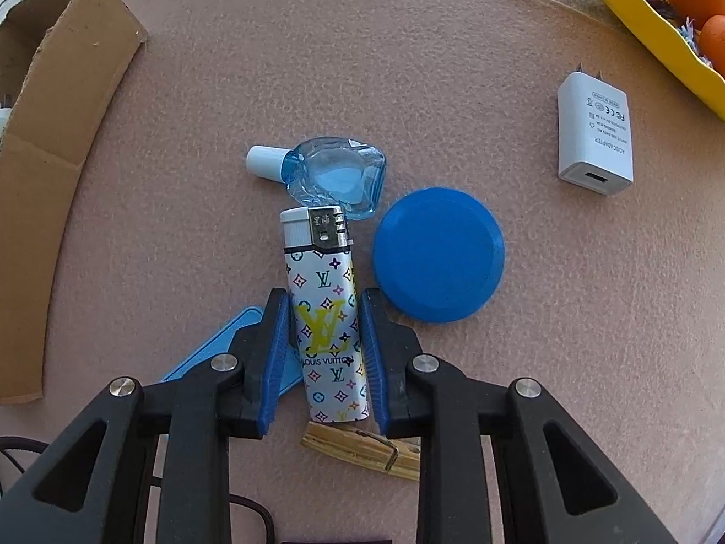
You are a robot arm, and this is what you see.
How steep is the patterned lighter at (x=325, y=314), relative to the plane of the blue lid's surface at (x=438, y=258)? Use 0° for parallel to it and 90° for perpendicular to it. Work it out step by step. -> Ends: upper (x=313, y=205); lower (x=339, y=422)
Axis, lower to upper (right, down, forward): [-0.11, -0.99, -0.12]
Other normal: [-0.03, -0.04, -1.00]
Result: 9°
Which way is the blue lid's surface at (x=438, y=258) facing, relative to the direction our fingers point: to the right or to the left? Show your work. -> Normal (right, down, forward): [-0.03, -0.04, -1.00]
Fingers: [-0.11, -0.43, 0.90]
Result: left
